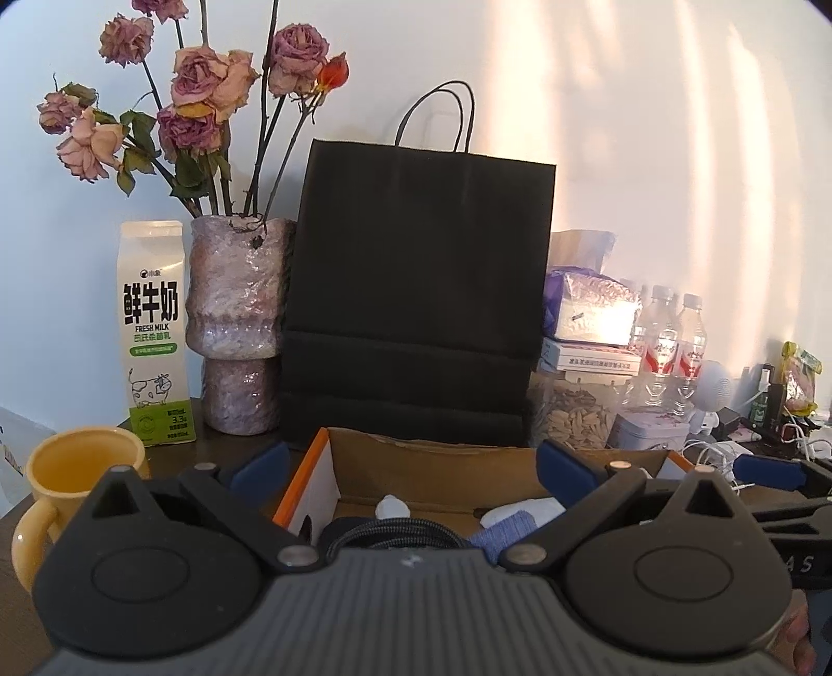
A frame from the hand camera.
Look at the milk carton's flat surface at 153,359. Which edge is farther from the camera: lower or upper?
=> Lower.
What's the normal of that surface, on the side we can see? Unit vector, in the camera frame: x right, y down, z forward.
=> [0.63, 0.21, -0.75]
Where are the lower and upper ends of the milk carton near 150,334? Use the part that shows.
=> 163,446 and 152,221
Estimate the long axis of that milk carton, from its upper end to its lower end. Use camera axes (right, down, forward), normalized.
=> [-0.08, 0.98, 0.18]
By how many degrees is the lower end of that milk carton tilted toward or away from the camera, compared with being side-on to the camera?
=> Away by 11 deg.
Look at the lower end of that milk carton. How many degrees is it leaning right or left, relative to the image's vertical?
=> Right by 3 deg.
